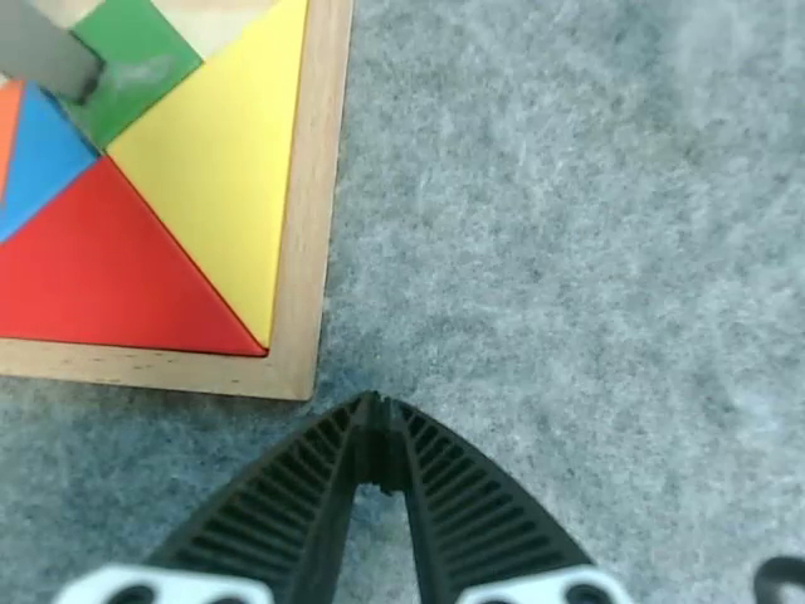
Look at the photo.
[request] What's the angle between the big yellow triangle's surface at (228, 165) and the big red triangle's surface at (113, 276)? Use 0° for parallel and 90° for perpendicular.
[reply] 2°
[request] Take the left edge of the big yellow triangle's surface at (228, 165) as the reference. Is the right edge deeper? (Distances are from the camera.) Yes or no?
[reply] No
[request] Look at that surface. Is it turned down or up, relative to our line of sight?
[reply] Up
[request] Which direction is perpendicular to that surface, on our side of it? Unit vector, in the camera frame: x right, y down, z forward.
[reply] [-0.10, -0.15, -0.98]
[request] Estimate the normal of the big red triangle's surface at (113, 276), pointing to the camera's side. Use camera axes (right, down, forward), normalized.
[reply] [-0.13, -0.14, -0.98]
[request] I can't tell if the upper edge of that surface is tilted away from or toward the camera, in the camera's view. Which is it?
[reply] Away
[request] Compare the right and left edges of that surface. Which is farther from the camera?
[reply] Left
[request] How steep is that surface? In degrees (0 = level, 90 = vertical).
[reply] 1°
